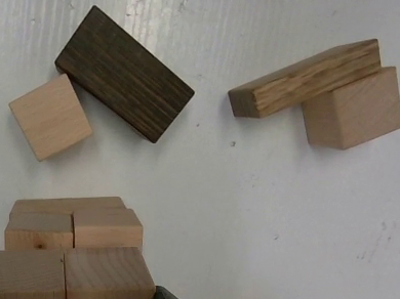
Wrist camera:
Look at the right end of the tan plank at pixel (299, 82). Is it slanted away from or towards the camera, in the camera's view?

Away from the camera.

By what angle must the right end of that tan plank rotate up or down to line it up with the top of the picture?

Turn it down by 23°.

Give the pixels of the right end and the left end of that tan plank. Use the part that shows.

(379, 48) and (232, 110)

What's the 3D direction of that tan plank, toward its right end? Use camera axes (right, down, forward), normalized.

[0.91, -0.36, 0.22]

